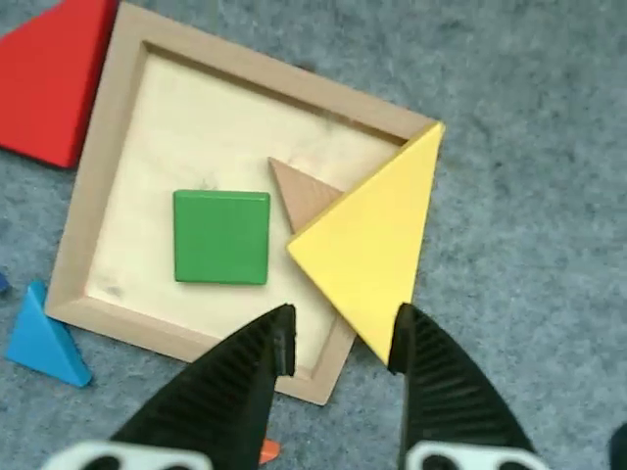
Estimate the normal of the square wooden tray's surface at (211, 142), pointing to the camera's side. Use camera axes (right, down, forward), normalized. x=-0.03, y=0.22, z=-0.98
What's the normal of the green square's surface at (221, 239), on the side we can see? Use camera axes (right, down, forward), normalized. x=-0.04, y=0.23, z=-0.97
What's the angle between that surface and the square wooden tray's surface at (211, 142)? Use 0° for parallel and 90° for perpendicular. 1°
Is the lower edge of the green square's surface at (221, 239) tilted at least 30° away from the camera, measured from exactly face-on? no
